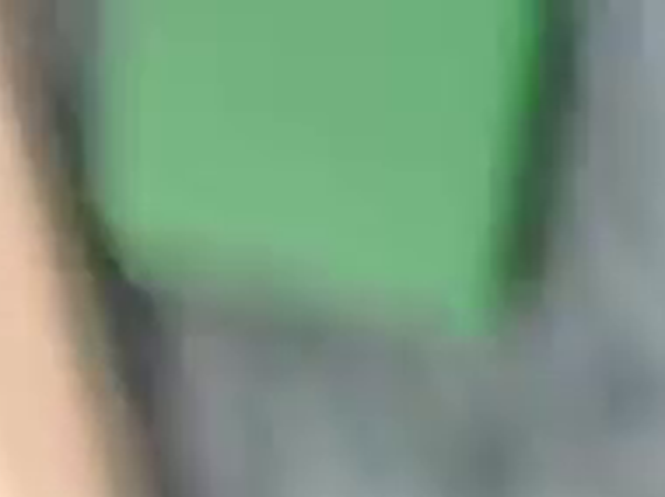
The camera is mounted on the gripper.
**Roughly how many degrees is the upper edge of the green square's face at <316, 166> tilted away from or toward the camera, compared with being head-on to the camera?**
6 degrees away from the camera

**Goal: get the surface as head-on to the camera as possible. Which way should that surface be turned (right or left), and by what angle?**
Turn it 20 degrees right

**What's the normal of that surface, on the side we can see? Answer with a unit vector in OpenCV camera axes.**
x=-0.34, y=-0.06, z=-0.94

